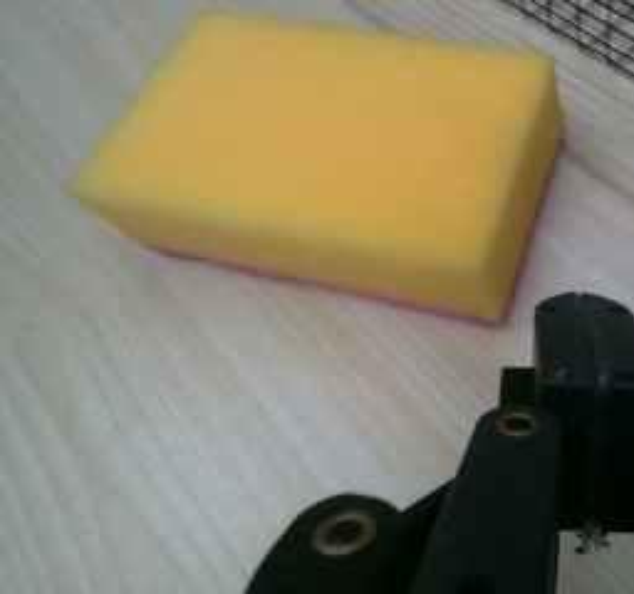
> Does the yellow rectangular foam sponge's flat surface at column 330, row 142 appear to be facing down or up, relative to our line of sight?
Up
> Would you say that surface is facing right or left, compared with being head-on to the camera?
Left
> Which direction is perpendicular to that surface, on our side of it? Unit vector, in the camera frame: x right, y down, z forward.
x=-0.39, y=-0.42, z=-0.82
